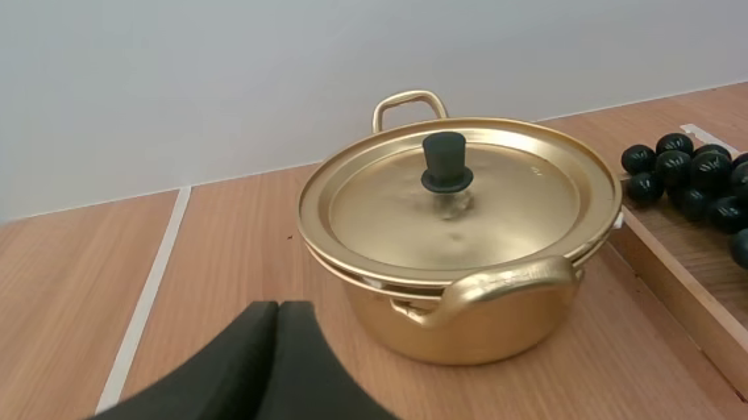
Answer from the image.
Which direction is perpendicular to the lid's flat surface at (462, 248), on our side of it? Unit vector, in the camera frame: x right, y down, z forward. (-0.14, -0.84, -0.53)
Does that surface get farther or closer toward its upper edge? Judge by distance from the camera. Farther.
